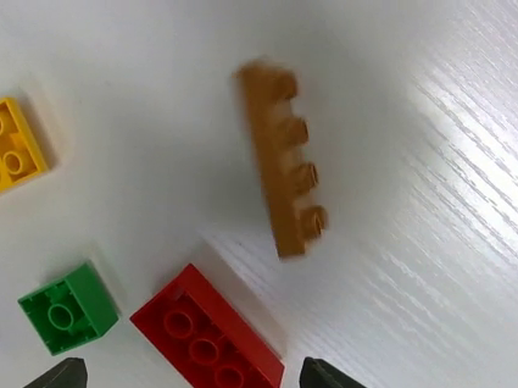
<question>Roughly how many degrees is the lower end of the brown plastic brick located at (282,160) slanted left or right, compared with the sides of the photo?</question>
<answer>right by 14 degrees</answer>
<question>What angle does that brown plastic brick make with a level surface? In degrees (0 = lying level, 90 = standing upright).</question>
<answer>1 degree</answer>
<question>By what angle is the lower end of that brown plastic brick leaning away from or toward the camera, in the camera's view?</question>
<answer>away by 5 degrees</answer>
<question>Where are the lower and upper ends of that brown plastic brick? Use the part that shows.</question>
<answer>(305,254) and (257,59)</answer>
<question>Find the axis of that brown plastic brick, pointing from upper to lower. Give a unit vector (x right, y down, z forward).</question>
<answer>(0.26, 0.95, 0.14)</answer>
